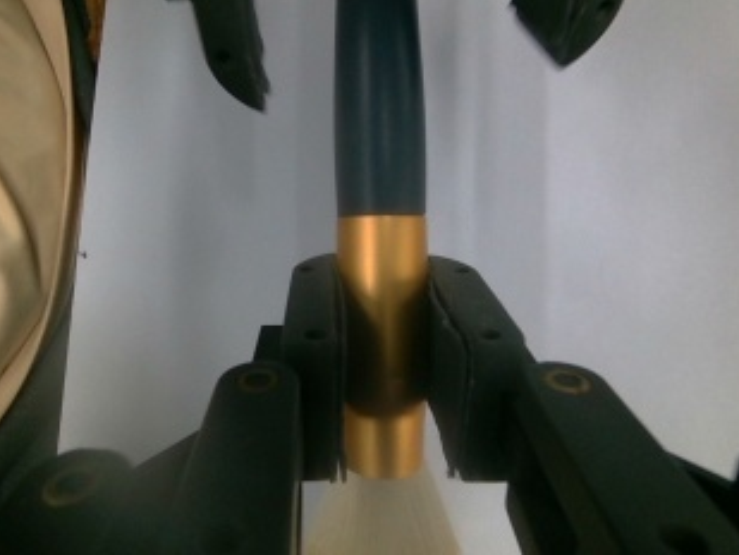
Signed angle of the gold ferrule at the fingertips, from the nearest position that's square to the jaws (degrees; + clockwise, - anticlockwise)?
-1
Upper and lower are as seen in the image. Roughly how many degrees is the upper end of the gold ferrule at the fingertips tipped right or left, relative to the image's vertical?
0°.
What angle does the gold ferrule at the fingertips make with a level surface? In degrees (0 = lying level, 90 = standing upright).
7°.
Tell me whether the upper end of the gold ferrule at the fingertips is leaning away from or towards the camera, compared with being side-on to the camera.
Towards.
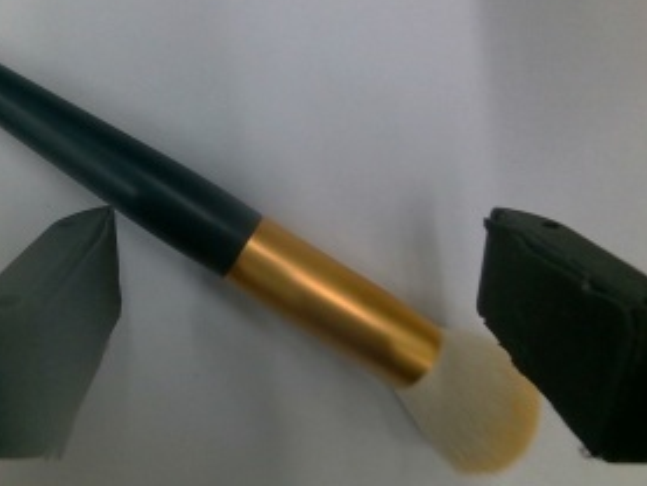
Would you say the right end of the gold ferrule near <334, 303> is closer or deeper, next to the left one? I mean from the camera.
Deeper.
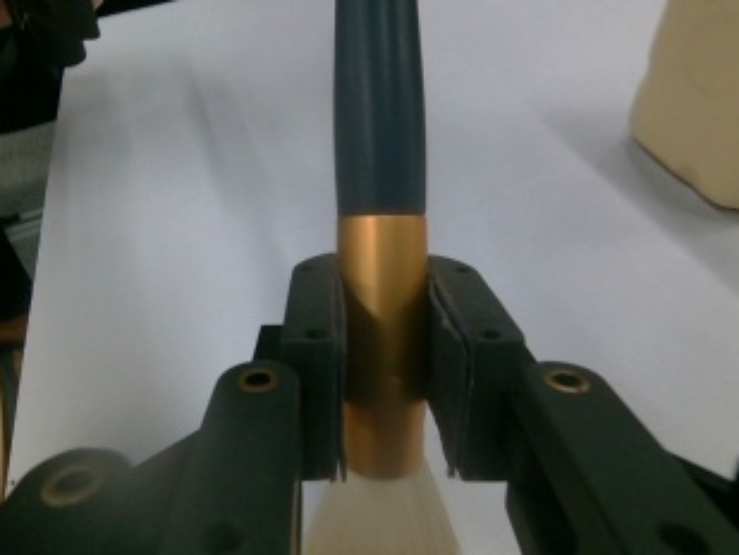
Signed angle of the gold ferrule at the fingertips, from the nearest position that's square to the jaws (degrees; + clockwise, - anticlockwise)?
-2
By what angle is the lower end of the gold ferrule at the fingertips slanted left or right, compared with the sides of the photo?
1° right.
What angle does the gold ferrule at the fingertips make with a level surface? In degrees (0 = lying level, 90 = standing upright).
52°.
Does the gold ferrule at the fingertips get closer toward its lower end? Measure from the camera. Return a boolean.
False
